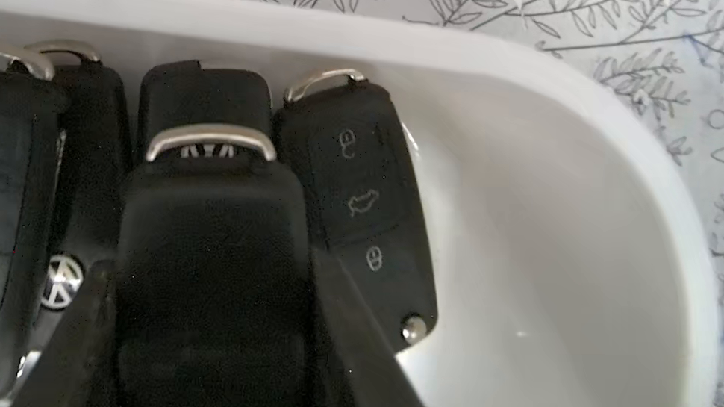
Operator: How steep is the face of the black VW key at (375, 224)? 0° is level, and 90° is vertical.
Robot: 8°
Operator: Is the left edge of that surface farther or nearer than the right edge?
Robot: nearer
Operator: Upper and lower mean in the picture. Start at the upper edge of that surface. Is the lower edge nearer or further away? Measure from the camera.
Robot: further away
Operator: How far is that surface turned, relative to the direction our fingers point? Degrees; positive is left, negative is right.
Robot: -13
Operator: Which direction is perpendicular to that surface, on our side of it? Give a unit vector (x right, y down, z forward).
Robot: [0.46, 0.33, -0.82]
